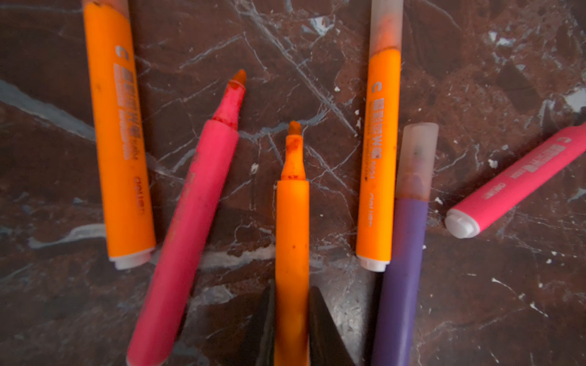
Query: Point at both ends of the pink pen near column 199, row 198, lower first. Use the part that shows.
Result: column 144, row 365 and column 242, row 69
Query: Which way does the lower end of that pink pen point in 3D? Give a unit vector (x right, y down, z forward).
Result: (-0.30, 0.95, -0.09)
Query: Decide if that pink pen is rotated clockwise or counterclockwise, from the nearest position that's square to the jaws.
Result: Clockwise
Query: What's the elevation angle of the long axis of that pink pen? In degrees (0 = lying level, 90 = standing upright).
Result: 0°
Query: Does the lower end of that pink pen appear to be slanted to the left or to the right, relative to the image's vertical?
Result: To the left
